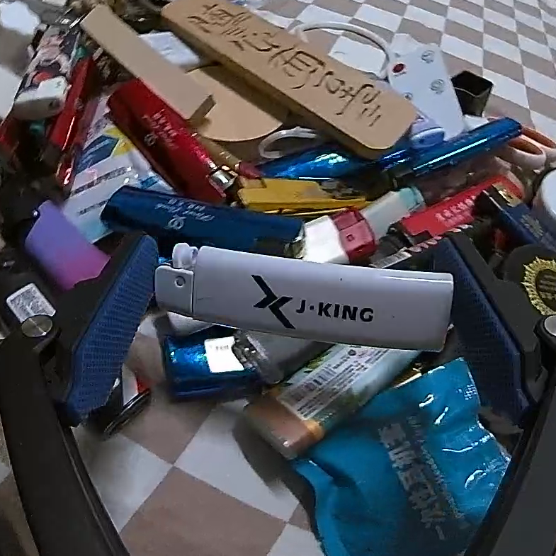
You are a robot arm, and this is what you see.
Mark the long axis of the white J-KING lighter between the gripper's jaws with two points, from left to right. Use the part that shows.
155,271 and 451,318
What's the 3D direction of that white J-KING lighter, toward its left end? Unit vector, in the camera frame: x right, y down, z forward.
x=-0.97, y=-0.16, z=0.19
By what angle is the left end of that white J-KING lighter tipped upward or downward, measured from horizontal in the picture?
Upward by 9°
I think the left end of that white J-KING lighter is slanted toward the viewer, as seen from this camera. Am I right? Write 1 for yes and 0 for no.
0
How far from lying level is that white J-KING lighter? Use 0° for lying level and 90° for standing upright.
13°
